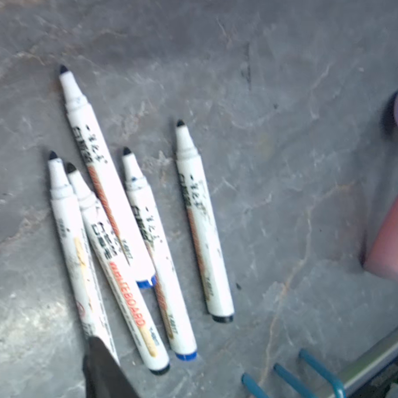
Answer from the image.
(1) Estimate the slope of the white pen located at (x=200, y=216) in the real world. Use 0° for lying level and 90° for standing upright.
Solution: 1 degree
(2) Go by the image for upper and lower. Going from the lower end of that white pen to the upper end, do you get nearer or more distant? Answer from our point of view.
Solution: nearer
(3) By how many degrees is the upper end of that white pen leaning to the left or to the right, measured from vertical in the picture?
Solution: 12 degrees left
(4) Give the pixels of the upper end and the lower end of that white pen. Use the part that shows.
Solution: (x=179, y=120) and (x=223, y=322)
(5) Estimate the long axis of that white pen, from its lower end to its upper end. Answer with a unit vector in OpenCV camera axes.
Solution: [-0.19, -0.97, -0.18]
